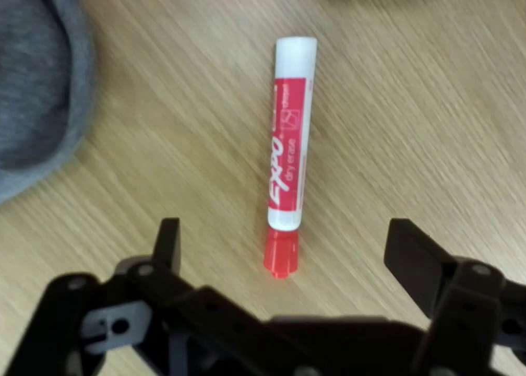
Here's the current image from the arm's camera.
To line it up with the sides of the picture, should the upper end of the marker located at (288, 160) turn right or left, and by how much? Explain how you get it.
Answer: Ends: upper (299, 36); lower (278, 278)
Result: Turn it left by 5°.
